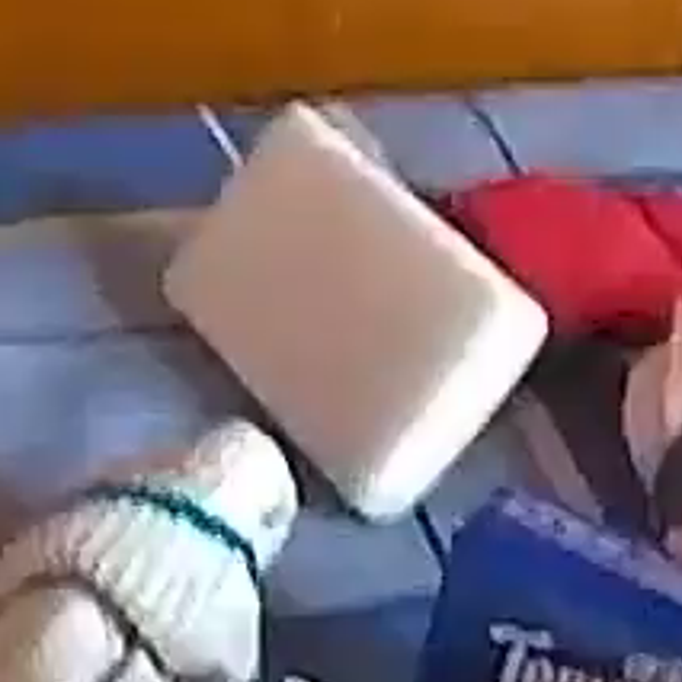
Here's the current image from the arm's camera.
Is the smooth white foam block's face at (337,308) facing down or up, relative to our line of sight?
up
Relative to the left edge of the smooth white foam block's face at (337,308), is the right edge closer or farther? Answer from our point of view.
closer
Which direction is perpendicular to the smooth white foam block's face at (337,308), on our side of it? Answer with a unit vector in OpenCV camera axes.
x=-0.57, y=-0.35, z=-0.74
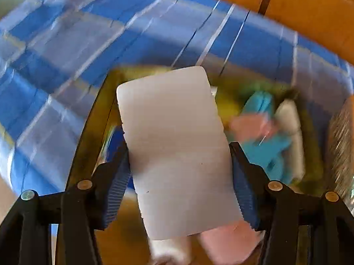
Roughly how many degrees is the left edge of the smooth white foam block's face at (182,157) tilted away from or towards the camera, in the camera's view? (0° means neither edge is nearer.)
1° away from the camera
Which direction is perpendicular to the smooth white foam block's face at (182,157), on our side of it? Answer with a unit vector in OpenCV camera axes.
x=-0.05, y=-0.14, z=-0.99
